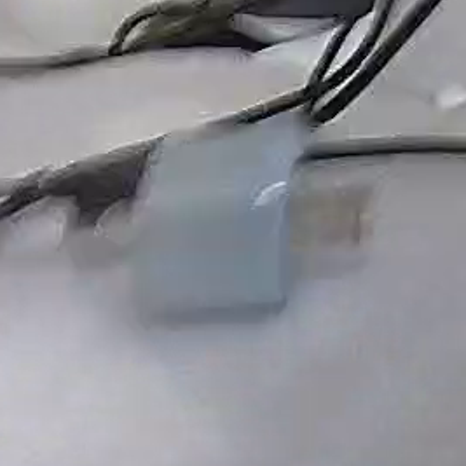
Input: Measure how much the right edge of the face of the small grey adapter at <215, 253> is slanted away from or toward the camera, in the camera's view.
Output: 7° toward the camera
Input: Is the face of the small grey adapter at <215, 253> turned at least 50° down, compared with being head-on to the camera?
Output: Nope
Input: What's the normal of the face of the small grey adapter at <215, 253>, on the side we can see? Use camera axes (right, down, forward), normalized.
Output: (-0.10, 0.47, -0.88)
